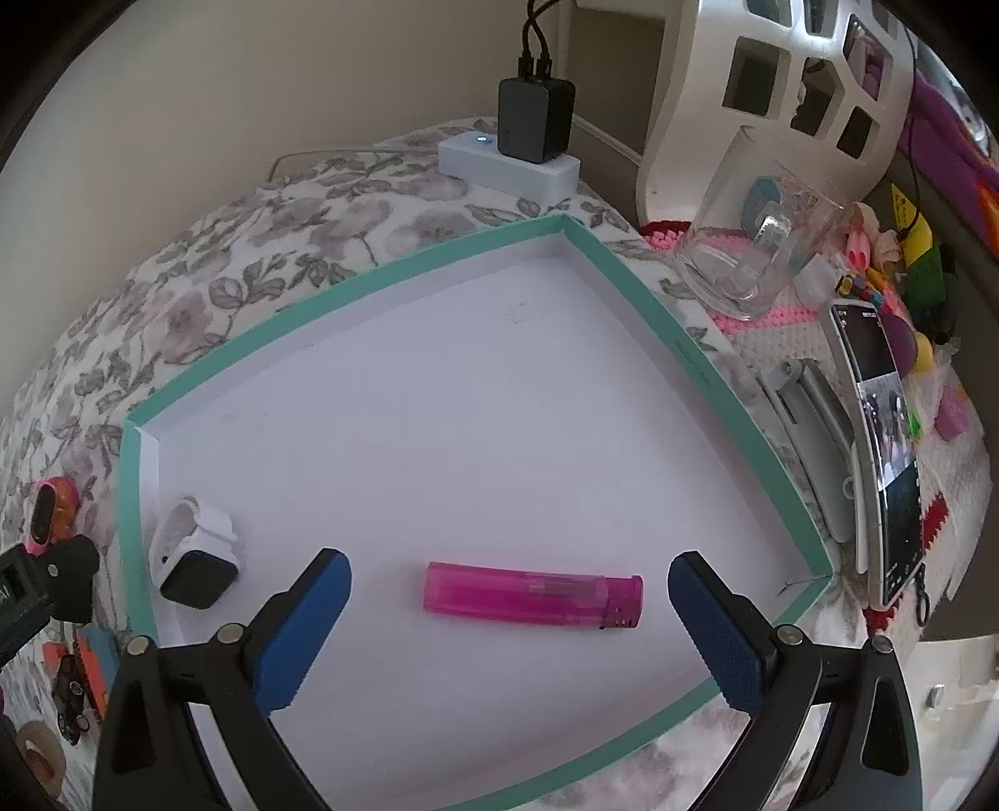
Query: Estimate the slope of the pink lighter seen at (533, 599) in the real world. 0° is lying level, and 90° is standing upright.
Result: 1 degree
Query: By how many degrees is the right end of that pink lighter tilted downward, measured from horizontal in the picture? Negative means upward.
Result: 5
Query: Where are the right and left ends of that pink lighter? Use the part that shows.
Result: (642, 604) and (424, 584)
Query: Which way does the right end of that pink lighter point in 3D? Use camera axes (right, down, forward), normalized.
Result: (0.99, 0.09, -0.10)
